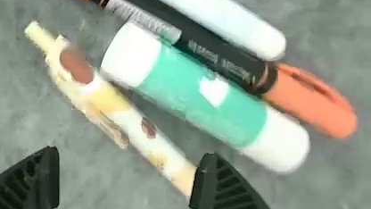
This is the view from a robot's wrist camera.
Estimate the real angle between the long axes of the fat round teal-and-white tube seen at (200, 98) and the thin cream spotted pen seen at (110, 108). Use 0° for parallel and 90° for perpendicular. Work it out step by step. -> Ends: right (305, 159); left (108, 45)
Axis, left to right (right, down, forward): [0.80, 0.47, 0.38]
Other ends: right (198, 189); left (24, 29)
Other axis, left to right: [0.69, 0.67, 0.29]
Result: 14 deg
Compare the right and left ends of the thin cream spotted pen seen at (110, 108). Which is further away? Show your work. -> Ends: left (24, 29); right (198, 189)
Axis, right to left (right, down, forward): [-0.69, -0.67, -0.29]
Result: right
